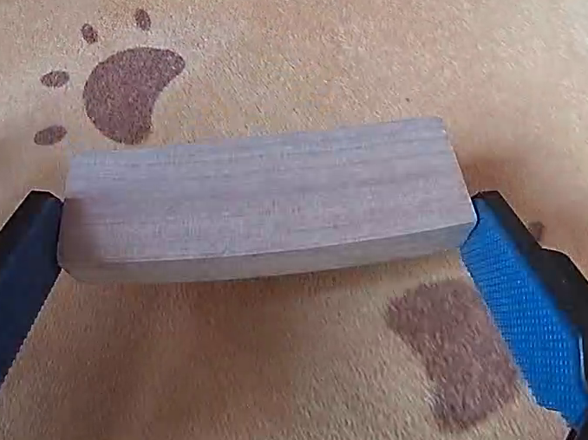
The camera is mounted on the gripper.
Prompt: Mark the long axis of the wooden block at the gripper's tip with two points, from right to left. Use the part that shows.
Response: (x=469, y=177) and (x=56, y=221)

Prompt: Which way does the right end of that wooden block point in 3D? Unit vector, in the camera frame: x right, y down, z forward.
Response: [0.99, -0.12, 0.03]

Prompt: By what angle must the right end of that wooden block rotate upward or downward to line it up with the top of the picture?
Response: Turn it 6 deg down.

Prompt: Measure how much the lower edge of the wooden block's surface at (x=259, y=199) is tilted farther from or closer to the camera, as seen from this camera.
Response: 25 deg closer.

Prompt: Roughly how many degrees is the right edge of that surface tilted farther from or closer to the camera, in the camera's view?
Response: 5 deg closer.

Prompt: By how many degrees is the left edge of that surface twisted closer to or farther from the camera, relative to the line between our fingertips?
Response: 4 deg farther.

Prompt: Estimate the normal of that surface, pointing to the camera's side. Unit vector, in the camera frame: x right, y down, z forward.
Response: [-0.02, -0.39, -0.92]

